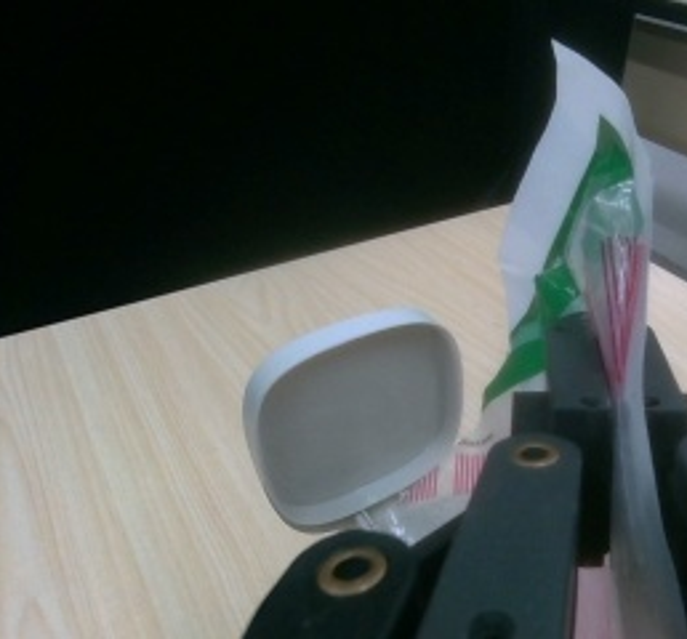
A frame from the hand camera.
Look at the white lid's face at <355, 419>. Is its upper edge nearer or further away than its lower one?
nearer
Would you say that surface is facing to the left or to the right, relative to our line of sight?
right
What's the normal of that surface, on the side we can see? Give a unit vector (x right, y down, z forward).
(0.45, 0.48, -0.75)
